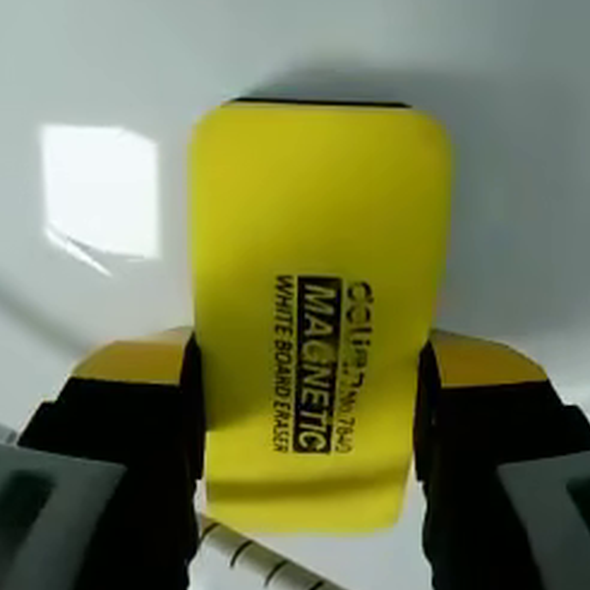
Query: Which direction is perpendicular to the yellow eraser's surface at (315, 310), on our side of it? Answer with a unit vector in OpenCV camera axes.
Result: (-0.06, 0.34, -0.94)
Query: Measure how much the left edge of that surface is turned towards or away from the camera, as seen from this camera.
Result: Away from the camera by 1 deg.
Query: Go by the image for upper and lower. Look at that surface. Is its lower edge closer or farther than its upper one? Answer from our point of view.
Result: Farther.
